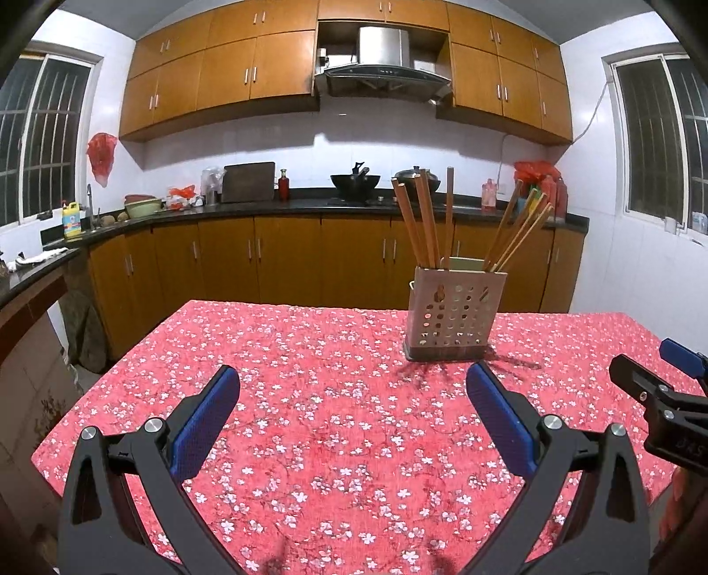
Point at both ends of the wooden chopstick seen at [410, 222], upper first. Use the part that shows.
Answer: [396, 177] and [422, 267]
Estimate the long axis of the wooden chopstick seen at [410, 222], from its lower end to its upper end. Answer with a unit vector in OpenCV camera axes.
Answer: [-0.35, -0.76, -0.55]
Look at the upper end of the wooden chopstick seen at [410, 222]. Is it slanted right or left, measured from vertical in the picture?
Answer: Left
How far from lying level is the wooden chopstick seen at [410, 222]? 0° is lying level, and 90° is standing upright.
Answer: 63°
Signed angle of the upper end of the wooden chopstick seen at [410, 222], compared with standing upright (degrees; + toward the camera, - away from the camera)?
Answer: 20
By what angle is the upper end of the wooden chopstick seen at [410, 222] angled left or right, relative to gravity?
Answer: 20° left
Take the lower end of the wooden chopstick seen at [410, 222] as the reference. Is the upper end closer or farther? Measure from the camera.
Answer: Closer
